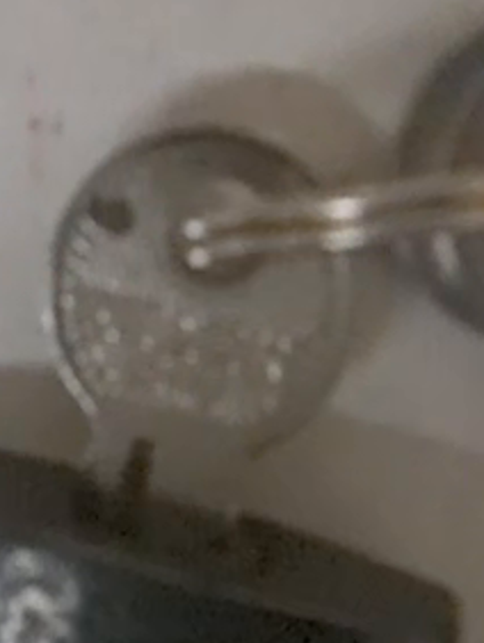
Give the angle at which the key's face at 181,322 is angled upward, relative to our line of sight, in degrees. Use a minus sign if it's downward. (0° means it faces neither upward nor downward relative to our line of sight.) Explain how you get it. Normal (right, down, forward): [0.04, 0.18, -0.98]
Result: -10
